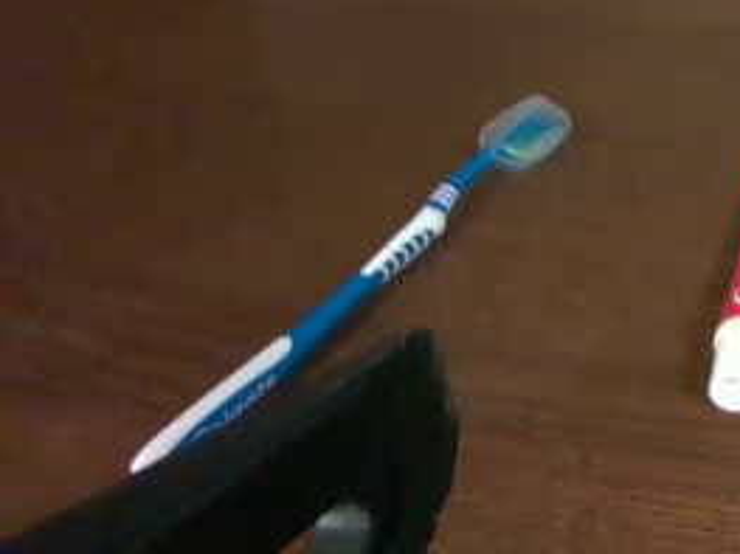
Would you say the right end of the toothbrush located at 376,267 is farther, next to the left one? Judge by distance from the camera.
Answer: Yes.
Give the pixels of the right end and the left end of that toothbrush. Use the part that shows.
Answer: 554,101 and 145,482
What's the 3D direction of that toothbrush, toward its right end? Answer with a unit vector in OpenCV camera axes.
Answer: x=0.61, y=-0.63, z=0.48
